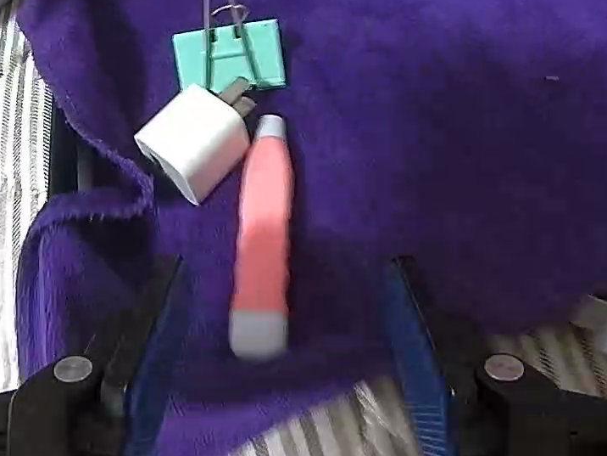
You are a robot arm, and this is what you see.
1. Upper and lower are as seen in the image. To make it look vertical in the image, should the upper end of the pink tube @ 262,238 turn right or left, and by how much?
Turn it 5° left.
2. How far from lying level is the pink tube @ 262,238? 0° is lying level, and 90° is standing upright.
5°.
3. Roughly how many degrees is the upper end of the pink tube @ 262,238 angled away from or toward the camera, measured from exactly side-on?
27° away.
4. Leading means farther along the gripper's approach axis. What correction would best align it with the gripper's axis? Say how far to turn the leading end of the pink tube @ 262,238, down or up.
Turn it 38° down.
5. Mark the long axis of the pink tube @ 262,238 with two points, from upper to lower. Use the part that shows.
272,115 and 253,360
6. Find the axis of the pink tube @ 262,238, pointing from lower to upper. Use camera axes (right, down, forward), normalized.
[0.03, -0.89, 0.45]
